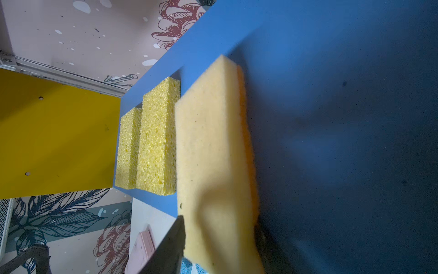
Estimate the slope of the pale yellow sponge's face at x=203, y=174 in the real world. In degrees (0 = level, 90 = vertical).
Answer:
5°.
